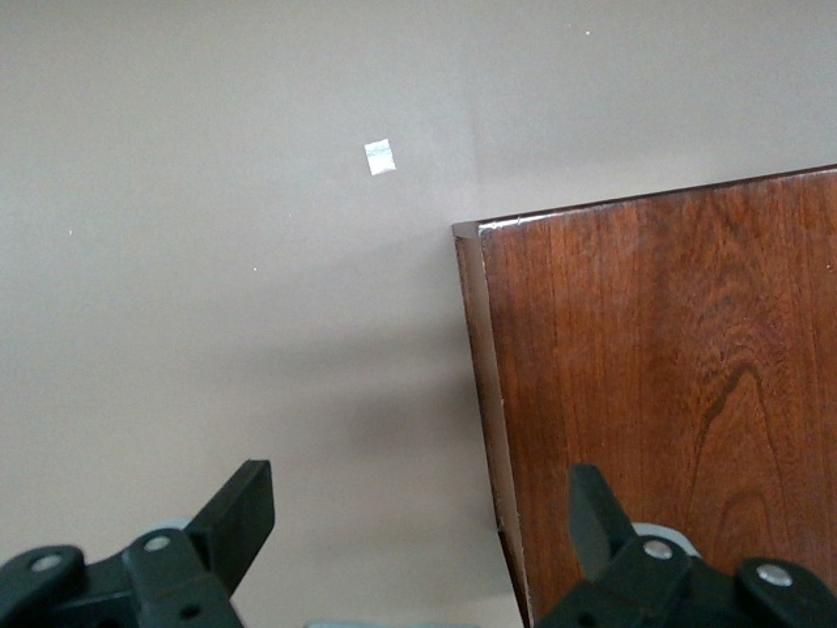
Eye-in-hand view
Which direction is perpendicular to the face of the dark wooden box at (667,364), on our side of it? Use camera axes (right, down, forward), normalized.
(0.04, 0.16, -0.99)
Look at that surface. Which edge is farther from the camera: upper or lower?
The lower edge.
